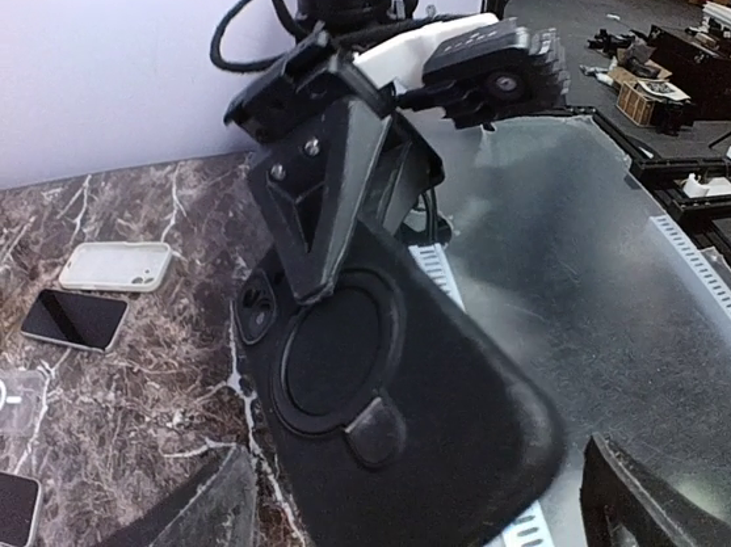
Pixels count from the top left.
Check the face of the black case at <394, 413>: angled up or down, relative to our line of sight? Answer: up
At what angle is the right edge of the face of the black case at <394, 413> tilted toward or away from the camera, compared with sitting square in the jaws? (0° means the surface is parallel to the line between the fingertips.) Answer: toward by 37 degrees
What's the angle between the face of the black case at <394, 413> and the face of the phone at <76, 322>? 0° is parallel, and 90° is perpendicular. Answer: 43 degrees
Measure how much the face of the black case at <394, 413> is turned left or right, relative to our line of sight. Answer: left by 41 degrees
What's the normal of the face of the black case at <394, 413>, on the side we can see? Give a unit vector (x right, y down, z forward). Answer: (-0.67, -0.44, -0.59)
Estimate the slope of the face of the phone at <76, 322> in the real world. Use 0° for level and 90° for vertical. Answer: 1 degree
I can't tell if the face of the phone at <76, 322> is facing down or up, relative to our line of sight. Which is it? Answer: up
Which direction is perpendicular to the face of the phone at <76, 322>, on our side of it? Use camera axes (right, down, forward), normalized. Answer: (0.00, -0.68, -0.73)
